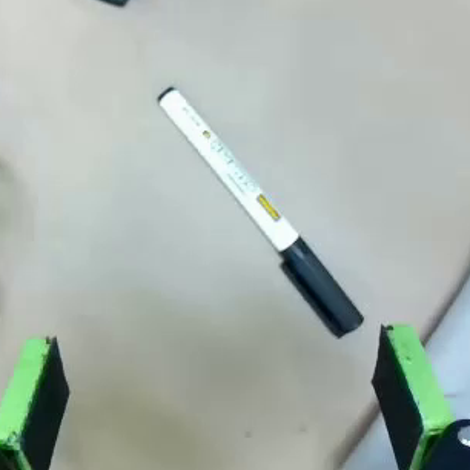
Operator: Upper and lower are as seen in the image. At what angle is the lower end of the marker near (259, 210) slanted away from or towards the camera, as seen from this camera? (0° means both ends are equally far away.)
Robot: Away by 3 deg
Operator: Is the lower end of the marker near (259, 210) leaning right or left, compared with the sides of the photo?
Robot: Right
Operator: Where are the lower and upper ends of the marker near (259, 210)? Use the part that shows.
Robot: (352, 331) and (165, 90)
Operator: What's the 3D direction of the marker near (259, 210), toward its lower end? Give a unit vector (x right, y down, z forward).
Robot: x=0.61, y=0.79, z=0.06
